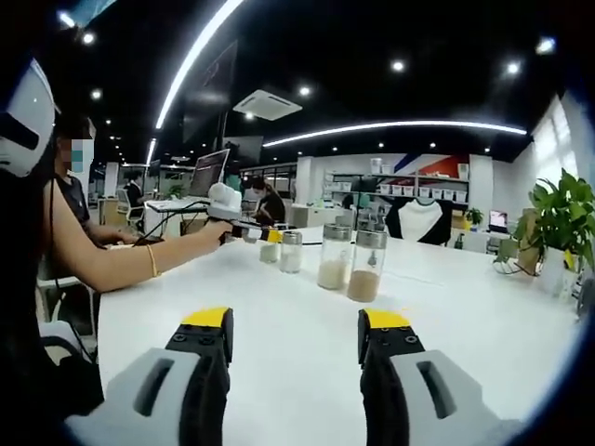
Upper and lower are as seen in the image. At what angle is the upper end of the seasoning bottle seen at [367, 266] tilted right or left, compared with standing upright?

Right by 2°.

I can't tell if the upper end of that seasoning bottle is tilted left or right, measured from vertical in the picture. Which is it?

Right.

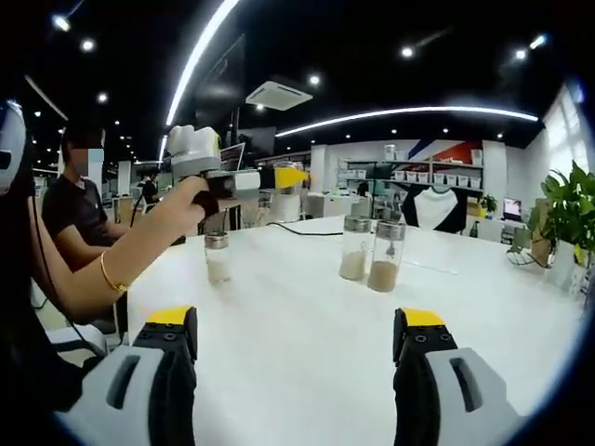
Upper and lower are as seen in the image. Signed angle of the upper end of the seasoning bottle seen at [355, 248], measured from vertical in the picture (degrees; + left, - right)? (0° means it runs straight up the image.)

-5

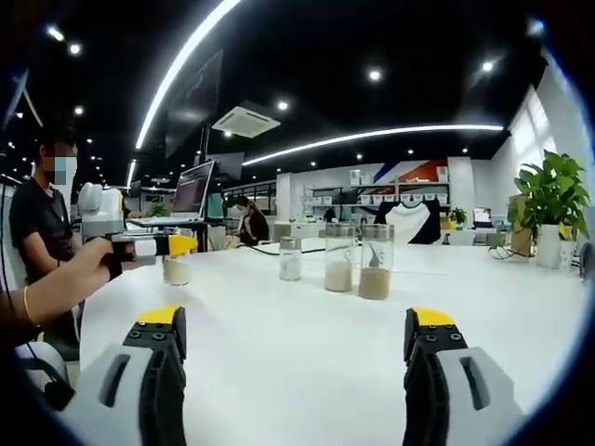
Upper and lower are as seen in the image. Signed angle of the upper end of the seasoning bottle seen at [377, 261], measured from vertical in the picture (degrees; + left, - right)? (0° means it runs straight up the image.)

-4

